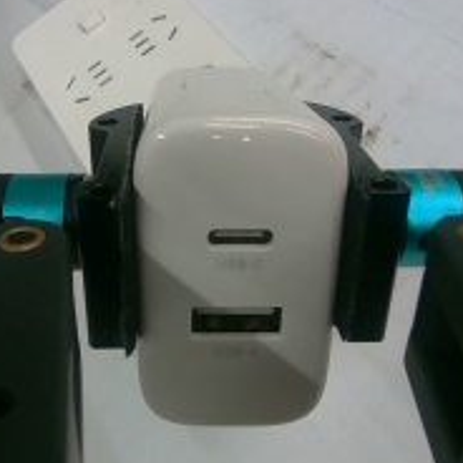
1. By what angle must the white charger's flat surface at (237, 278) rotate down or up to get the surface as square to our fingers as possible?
turn it 1° up
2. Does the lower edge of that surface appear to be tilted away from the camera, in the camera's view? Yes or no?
yes
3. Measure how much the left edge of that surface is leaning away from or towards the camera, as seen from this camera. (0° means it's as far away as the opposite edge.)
4° towards
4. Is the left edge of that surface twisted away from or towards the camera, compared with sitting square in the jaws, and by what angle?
2° away
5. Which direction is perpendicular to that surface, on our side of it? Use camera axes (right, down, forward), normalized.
x=0.06, y=0.40, z=-0.91
